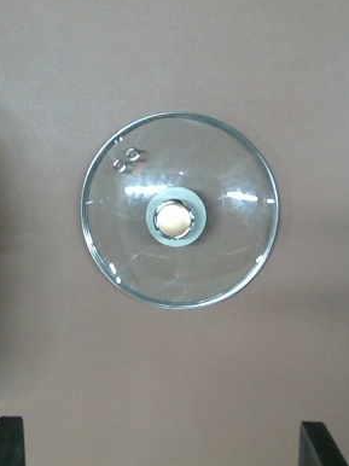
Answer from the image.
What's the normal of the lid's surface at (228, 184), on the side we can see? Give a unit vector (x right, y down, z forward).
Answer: (-0.07, 0.14, -0.99)
